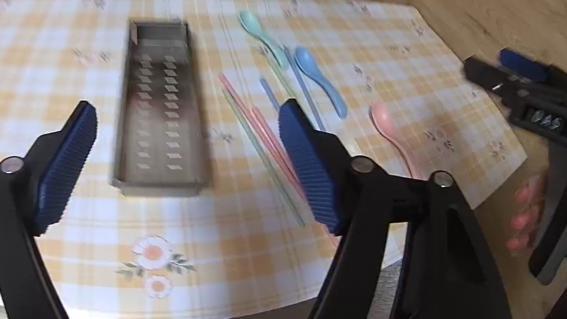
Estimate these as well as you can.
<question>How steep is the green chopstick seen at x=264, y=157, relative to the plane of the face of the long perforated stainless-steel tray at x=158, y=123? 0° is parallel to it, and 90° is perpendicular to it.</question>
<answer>1°</answer>
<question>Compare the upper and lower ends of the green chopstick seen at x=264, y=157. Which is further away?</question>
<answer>upper</answer>
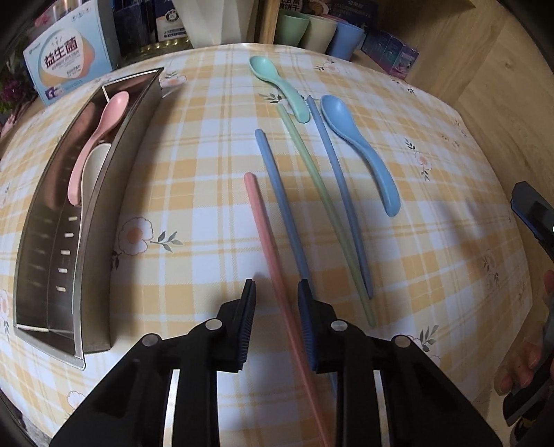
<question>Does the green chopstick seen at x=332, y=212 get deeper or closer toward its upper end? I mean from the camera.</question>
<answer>deeper</answer>
